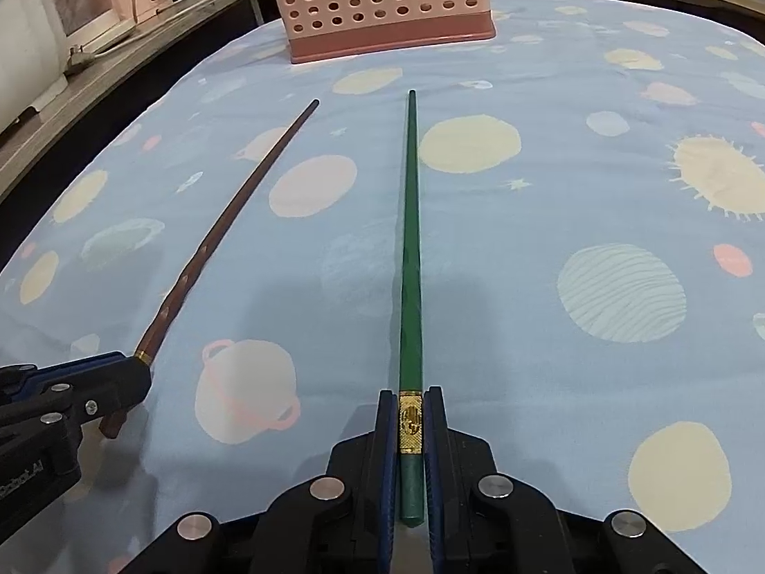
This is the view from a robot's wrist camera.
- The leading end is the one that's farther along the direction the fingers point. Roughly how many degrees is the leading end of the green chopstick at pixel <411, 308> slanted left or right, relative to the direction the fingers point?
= 0°.
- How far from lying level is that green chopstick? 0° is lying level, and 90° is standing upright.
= 2°.
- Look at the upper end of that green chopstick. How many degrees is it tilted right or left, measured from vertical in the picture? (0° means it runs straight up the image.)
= 0°.
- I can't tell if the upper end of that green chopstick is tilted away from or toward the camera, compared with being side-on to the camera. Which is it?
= Away.
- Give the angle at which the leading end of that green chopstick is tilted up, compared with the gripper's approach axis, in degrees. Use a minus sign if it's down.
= 36
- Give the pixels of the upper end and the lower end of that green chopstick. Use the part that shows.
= <412, 90> and <410, 526>
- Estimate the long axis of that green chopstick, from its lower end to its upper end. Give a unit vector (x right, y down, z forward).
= (0.05, -0.76, 0.65)
